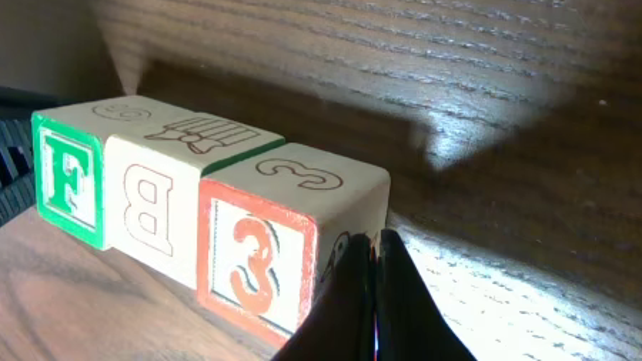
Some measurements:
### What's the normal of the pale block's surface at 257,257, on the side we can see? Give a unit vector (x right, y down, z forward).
x=-0.54, y=0.27, z=-0.80

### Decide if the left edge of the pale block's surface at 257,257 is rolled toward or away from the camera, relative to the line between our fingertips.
Away

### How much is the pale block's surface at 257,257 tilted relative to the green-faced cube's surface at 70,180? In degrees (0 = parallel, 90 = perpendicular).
1°

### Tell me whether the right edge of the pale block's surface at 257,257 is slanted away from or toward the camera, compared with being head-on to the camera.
Toward

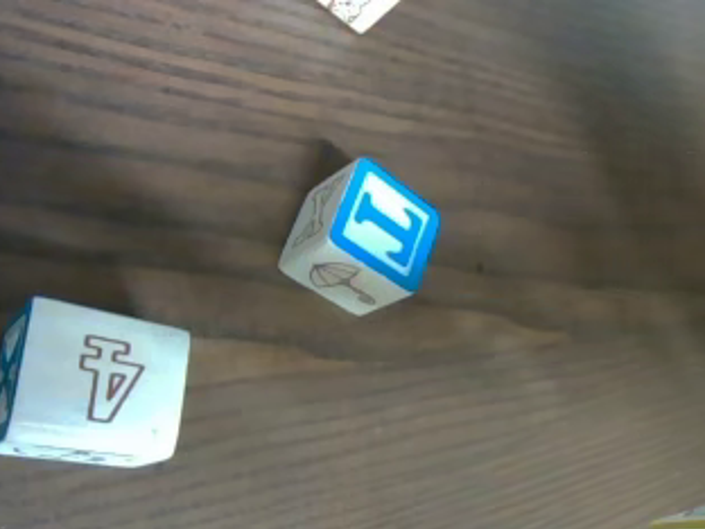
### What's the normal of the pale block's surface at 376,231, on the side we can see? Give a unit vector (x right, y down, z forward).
x=0.50, y=-0.27, z=-0.82

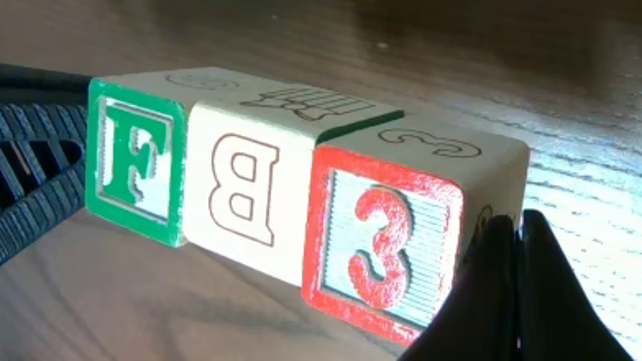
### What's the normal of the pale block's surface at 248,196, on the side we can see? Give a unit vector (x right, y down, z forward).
x=-0.64, y=0.21, z=-0.74

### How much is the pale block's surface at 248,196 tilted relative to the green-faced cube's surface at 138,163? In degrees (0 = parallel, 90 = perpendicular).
0°

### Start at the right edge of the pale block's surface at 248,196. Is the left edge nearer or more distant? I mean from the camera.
More distant

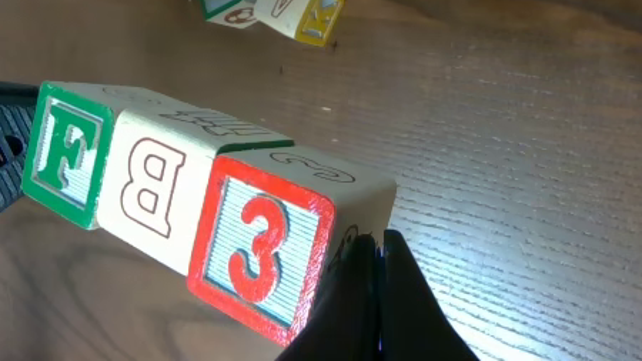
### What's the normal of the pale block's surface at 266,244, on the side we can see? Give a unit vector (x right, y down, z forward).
x=-0.48, y=0.07, z=-0.88

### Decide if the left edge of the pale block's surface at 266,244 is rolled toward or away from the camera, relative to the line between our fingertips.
Away

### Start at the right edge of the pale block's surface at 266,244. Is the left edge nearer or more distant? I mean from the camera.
More distant

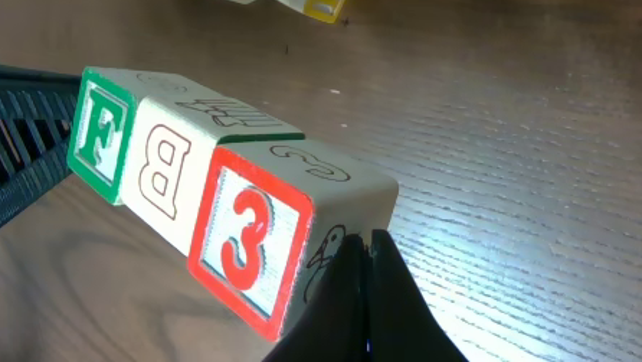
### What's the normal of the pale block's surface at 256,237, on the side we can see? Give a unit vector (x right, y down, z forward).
x=-0.61, y=0.08, z=-0.79

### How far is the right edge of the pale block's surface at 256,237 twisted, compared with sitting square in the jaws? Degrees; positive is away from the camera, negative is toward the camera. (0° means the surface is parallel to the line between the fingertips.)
-34

